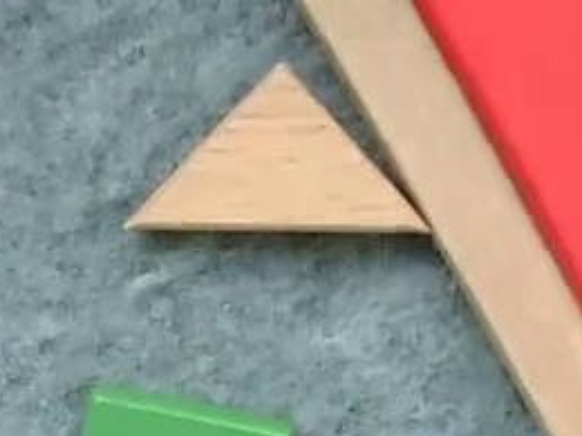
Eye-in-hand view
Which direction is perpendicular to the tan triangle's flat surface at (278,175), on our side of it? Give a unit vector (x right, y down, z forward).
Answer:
(0.05, 0.05, -1.00)
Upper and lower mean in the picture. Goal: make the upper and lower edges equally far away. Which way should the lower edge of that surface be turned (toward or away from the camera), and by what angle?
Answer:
Turn it 1° toward the camera
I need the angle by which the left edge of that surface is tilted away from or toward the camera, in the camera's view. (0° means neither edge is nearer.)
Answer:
2° toward
